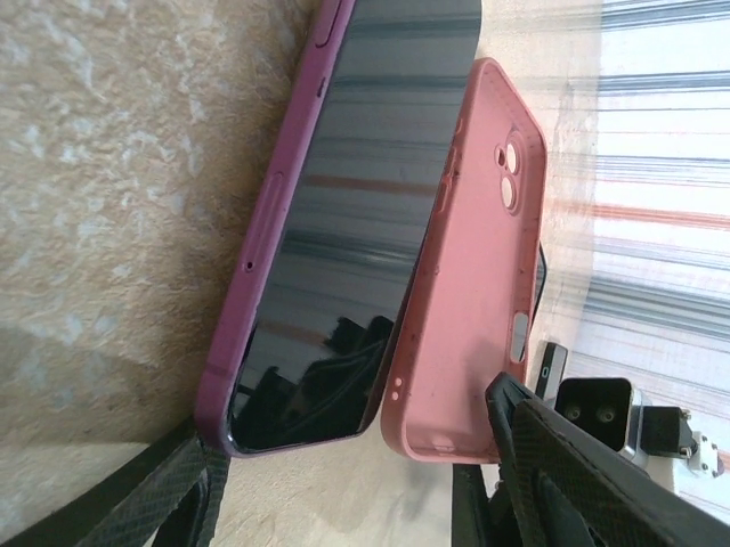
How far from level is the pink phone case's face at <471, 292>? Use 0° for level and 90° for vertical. 12°
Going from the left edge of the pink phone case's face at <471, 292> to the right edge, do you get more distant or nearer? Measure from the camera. More distant
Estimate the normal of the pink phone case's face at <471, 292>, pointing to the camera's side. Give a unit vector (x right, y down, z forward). x=0.78, y=0.04, z=-0.63
